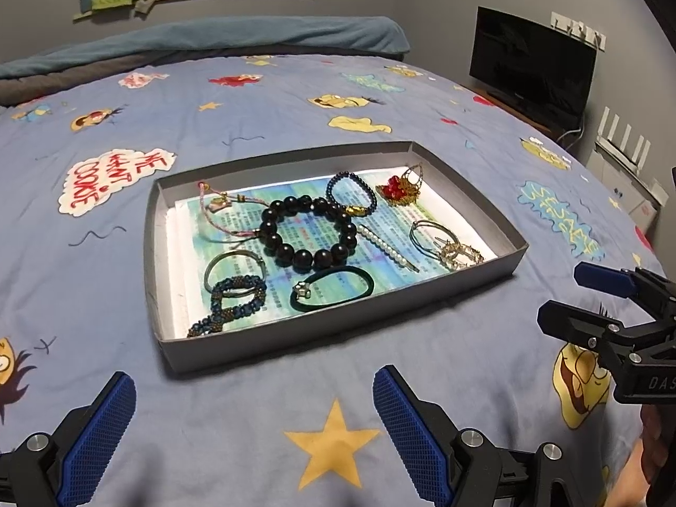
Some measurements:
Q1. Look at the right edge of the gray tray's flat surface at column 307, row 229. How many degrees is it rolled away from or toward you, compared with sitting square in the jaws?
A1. toward by 4°

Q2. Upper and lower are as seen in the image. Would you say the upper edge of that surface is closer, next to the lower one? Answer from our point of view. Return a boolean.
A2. false

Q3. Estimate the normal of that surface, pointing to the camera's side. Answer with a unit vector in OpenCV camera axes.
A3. [0.12, -0.73, -0.68]

